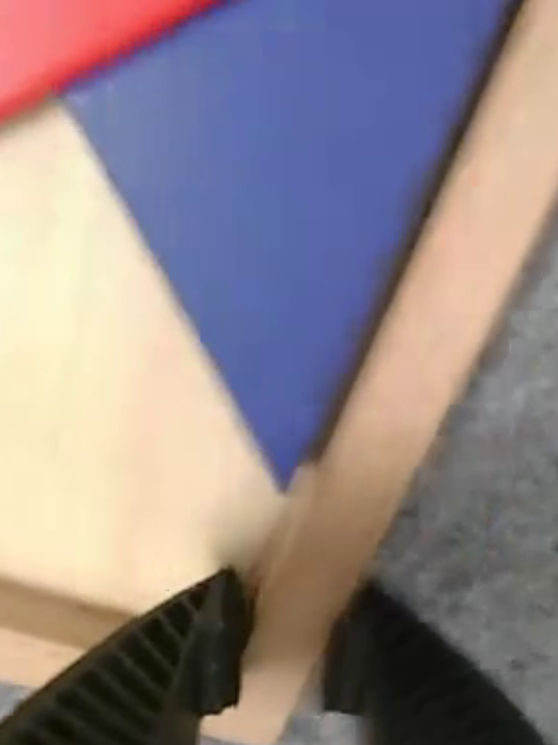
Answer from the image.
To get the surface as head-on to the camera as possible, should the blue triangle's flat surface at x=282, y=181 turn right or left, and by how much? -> Turn it right by 3°
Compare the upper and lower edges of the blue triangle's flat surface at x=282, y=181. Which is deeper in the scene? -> Lower
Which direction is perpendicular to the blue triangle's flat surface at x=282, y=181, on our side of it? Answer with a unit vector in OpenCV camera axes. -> [-0.05, 0.40, -0.91]
